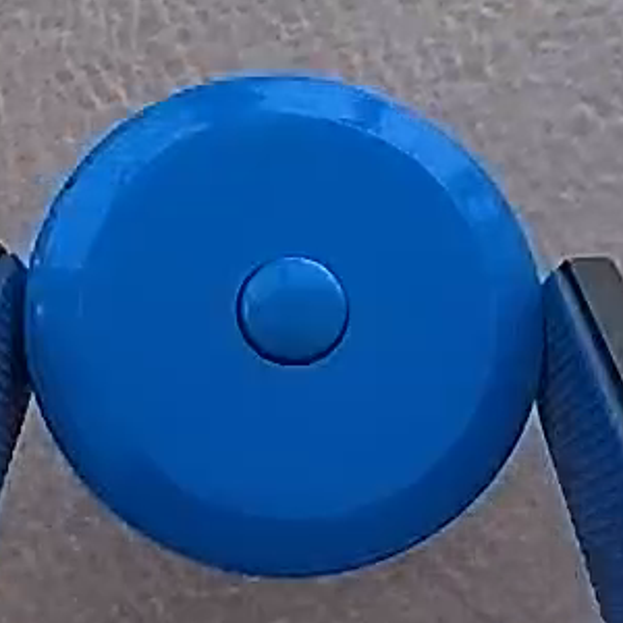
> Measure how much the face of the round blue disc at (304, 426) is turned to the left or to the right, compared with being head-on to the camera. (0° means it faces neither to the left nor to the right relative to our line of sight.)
right by 5°
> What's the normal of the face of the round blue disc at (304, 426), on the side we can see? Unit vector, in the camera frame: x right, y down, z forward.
x=0.09, y=-0.11, z=-0.99
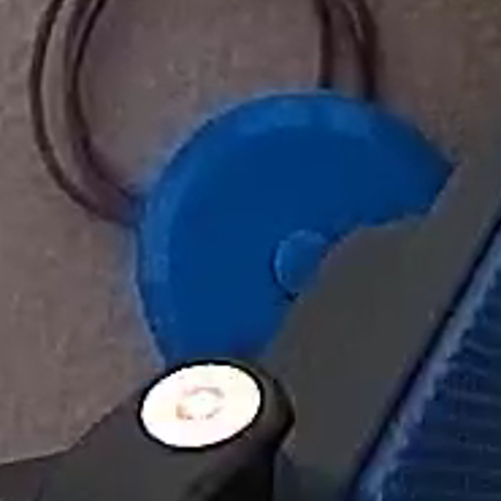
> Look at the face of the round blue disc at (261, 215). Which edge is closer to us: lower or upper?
lower
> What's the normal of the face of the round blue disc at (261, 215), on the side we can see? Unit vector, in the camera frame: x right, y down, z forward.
x=-0.27, y=-0.17, z=-0.95
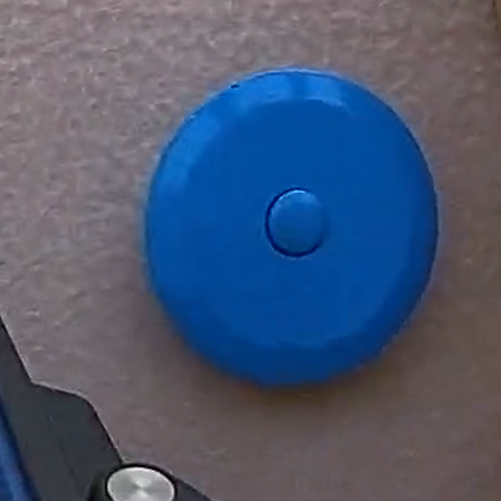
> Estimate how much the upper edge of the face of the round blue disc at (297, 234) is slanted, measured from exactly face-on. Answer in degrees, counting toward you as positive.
-1
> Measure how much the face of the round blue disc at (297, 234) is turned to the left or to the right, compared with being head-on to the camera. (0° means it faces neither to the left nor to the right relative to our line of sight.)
right by 7°
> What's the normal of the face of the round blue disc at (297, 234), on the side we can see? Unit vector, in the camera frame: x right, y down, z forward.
x=0.07, y=-0.01, z=-1.00
